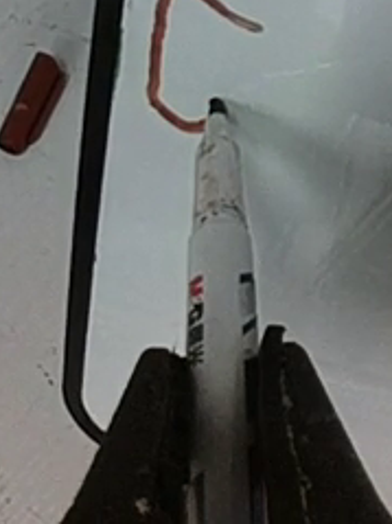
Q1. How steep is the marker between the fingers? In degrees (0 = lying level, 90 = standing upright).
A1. 25 deg.

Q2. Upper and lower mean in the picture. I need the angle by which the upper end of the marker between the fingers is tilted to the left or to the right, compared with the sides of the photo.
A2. 0 deg.

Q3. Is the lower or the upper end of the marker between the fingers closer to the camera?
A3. Lower.

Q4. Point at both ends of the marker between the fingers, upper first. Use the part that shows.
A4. (x=219, y=99) and (x=220, y=523)

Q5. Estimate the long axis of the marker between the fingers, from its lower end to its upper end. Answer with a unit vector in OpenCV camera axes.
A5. [0.02, -0.71, 0.70]

